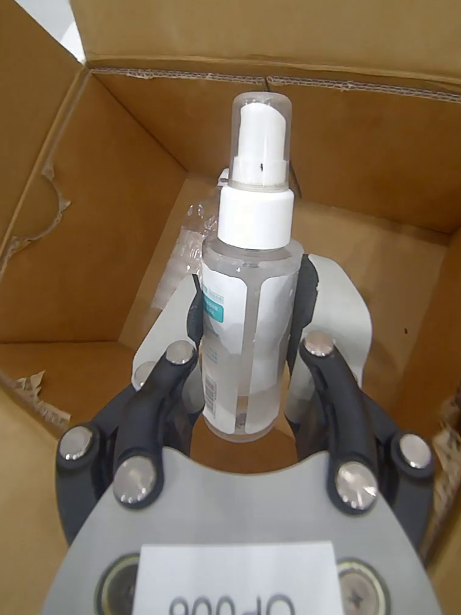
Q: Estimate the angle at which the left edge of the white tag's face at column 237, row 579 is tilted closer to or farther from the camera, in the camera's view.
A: farther from the camera by 3 degrees
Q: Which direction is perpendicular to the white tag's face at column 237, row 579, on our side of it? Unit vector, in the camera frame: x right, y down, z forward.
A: (-0.07, -0.75, -0.65)
